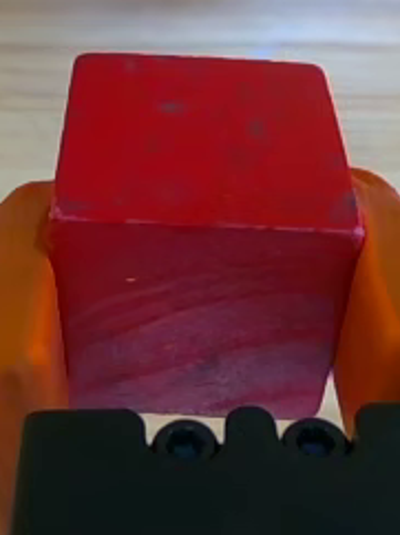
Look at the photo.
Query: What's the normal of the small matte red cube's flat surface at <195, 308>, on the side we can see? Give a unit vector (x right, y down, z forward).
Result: x=0.02, y=0.67, z=-0.74
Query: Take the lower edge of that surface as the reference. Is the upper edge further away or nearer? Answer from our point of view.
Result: nearer
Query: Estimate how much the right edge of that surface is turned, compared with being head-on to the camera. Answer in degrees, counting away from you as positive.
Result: 1
